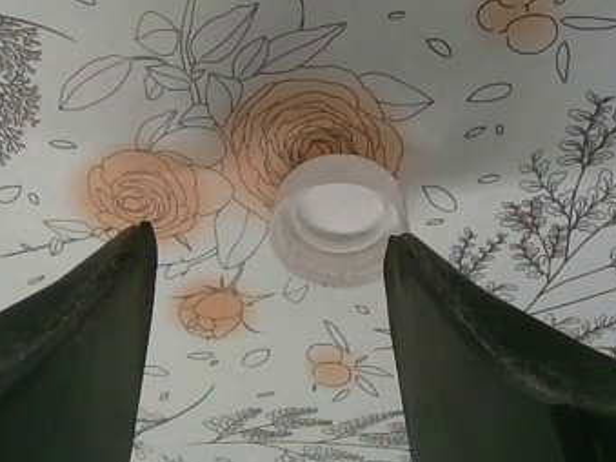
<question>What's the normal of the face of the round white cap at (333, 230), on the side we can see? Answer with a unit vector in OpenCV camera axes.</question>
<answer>x=-0.01, y=0.74, z=-0.67</answer>
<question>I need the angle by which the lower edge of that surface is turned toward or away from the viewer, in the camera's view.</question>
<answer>48 deg away</answer>
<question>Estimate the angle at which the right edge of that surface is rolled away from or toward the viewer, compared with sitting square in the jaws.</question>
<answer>2 deg toward</answer>
